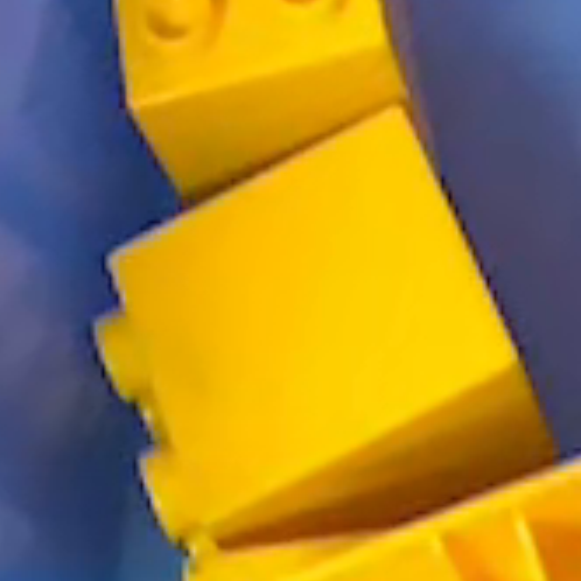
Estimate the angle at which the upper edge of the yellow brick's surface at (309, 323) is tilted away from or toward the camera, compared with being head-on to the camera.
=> 19° away from the camera
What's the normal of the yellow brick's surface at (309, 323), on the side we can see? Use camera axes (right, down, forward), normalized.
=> x=-0.21, y=-0.33, z=-0.92
